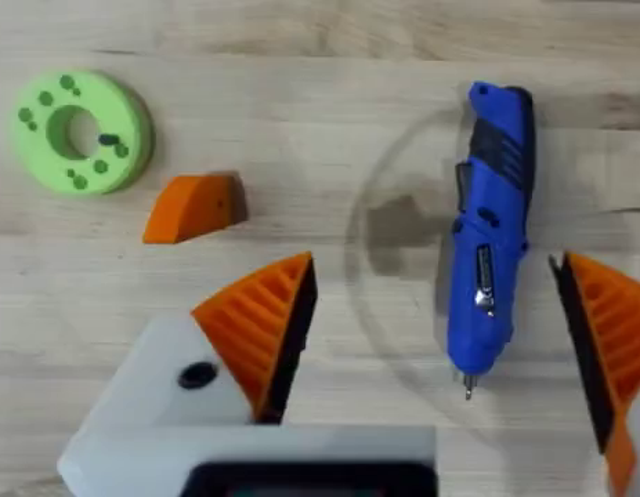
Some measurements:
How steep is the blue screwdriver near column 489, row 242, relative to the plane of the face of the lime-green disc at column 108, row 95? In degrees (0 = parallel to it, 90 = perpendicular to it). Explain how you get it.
Ends: lower column 469, row 399; upper column 509, row 84
Axis, upper to lower (right, down, forward): [-0.10, 0.99, 0.12]
Other normal: [-0.20, 0.15, -0.97]
Result: 3°
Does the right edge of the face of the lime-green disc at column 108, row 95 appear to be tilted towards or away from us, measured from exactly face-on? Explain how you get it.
Normal (right, down, forward): [-0.20, 0.15, -0.97]
Result: towards
